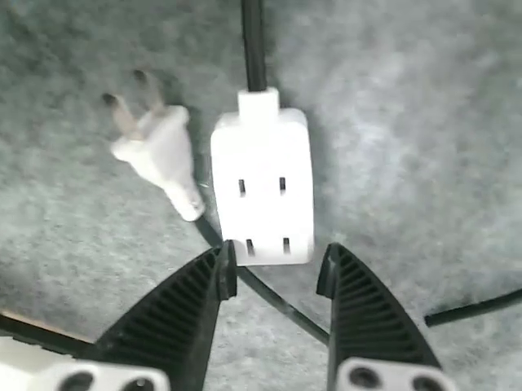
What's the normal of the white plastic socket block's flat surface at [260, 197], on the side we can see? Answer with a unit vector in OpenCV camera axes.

[-0.10, 0.48, -0.87]

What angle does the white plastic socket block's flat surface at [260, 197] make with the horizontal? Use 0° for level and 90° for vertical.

2 degrees.

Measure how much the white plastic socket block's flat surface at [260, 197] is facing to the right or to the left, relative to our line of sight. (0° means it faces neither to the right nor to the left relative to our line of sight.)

6 degrees left.

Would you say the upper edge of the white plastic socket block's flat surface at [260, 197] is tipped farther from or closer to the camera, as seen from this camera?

Closer.

